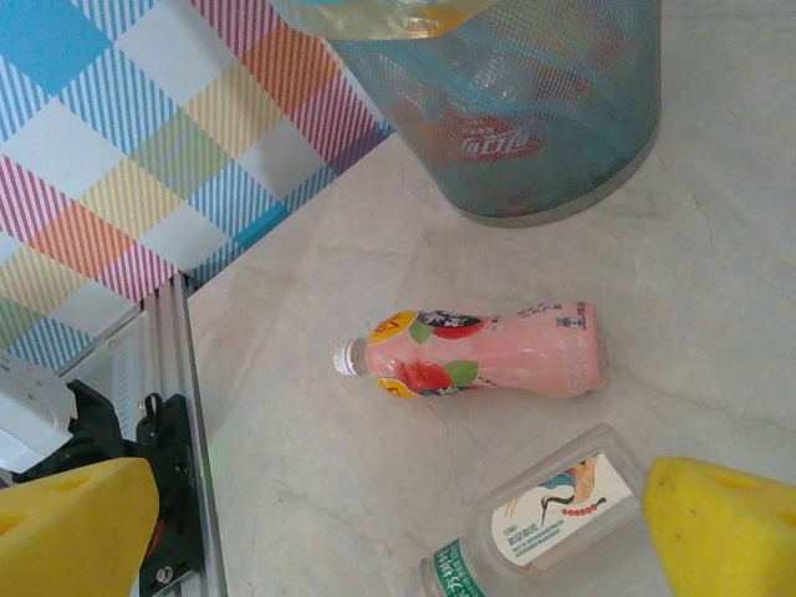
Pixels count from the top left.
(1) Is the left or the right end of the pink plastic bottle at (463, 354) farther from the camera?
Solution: The left end
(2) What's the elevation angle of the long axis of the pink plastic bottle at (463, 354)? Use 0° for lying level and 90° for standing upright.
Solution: 3 degrees
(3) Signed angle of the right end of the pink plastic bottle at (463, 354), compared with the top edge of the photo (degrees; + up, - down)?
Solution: 2
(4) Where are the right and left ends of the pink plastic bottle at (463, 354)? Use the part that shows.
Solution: (600, 348) and (335, 360)
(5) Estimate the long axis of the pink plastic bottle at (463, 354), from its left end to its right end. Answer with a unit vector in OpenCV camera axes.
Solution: x=0.89, y=-0.09, z=-0.44
